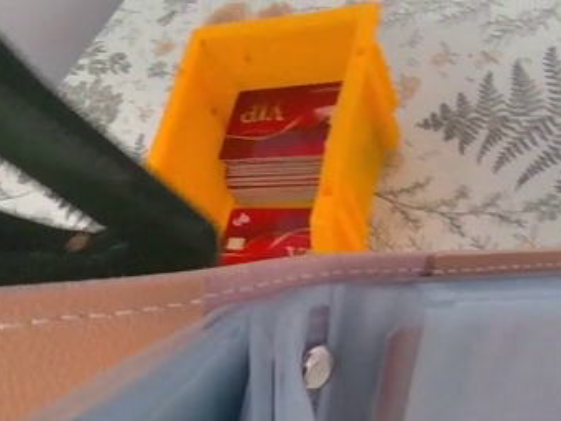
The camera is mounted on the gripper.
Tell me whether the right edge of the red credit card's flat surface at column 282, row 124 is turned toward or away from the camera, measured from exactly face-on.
Toward.
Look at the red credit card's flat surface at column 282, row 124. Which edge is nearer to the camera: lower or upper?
Lower.
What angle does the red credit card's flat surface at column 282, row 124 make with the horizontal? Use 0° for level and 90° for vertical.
5°.
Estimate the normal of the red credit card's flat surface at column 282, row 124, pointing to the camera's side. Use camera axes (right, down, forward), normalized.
x=-0.37, y=-0.50, z=-0.78
